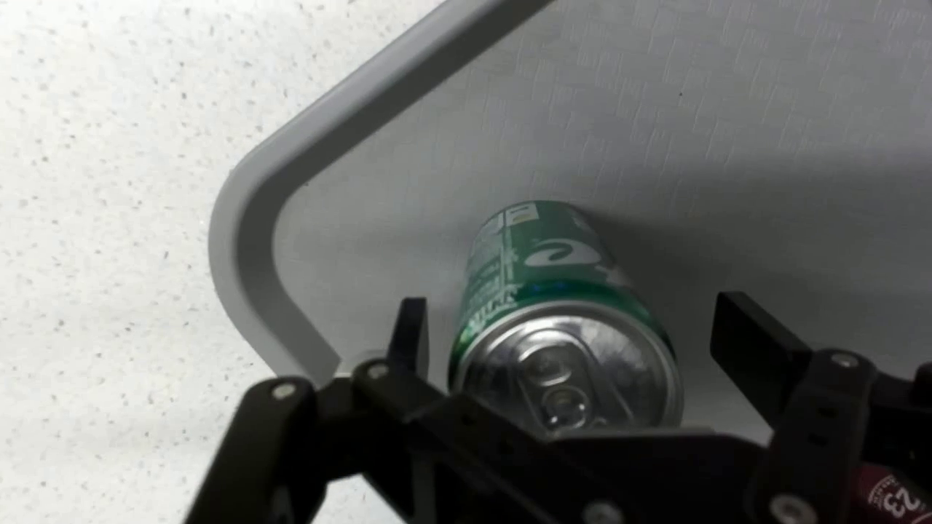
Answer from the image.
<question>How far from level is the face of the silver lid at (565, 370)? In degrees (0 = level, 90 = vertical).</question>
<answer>2 deg</answer>
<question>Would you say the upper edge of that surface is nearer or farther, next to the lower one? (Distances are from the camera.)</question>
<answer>nearer</answer>
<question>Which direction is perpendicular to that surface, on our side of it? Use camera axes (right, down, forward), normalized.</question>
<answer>[-0.07, 0.28, -0.96]</answer>
